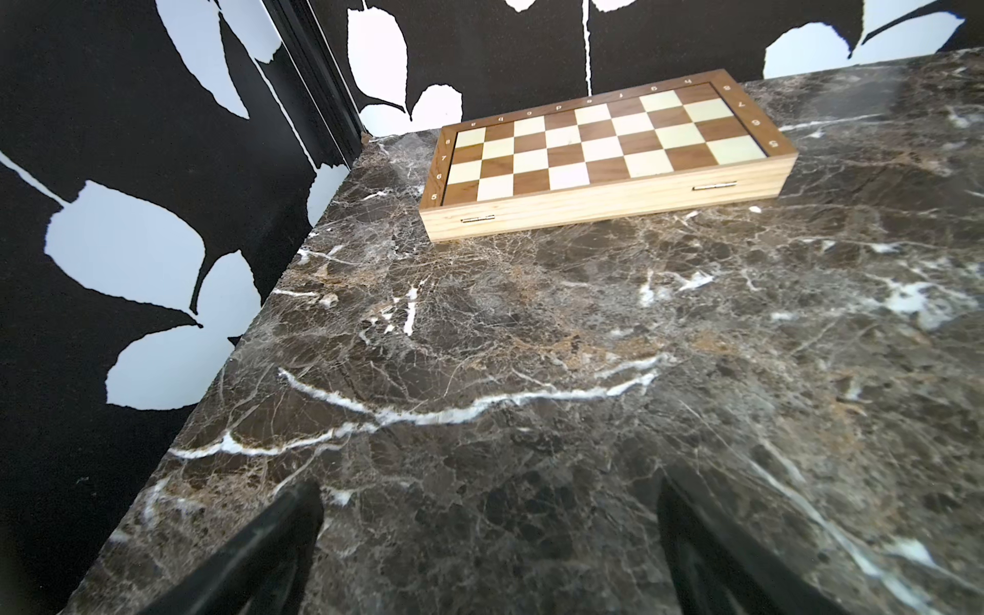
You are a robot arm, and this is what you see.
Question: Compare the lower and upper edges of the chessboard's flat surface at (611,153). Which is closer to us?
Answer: lower

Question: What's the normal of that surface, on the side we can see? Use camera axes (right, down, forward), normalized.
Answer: x=-0.19, y=-0.61, z=-0.77

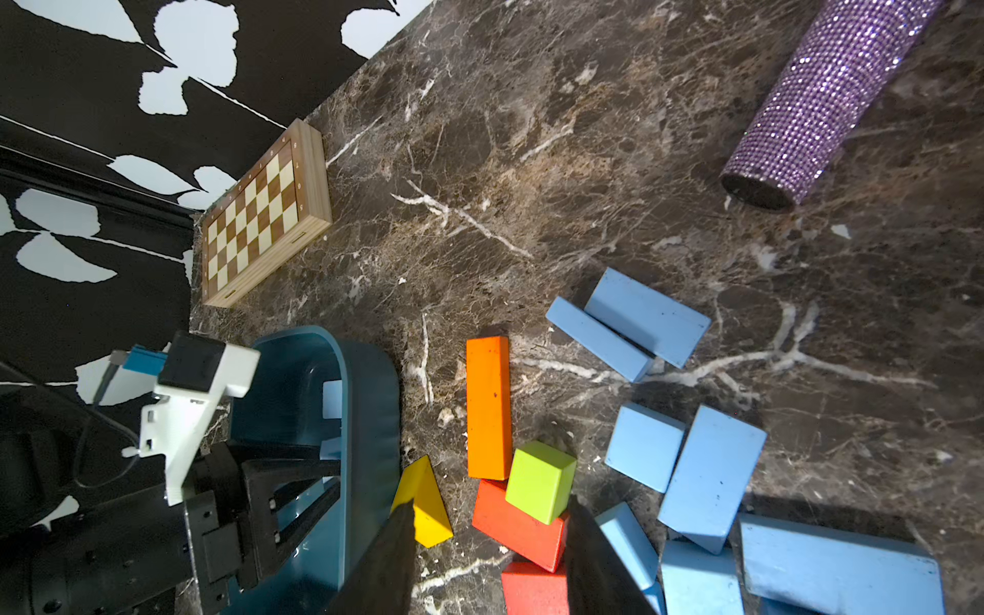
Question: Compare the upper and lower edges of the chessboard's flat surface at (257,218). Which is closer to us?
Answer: lower

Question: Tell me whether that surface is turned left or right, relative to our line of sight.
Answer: left

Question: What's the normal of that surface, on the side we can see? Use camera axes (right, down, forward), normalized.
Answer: x=-0.50, y=-0.14, z=-0.86

